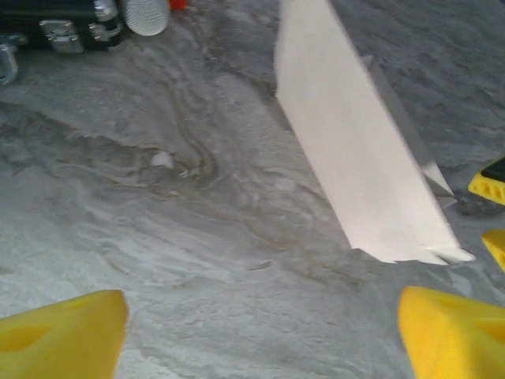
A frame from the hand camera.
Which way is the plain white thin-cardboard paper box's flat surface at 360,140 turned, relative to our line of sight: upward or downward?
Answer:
Down.
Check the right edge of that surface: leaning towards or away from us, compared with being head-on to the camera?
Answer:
Towards.
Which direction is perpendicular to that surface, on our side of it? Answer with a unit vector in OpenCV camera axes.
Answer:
[-0.92, 0.38, -0.08]
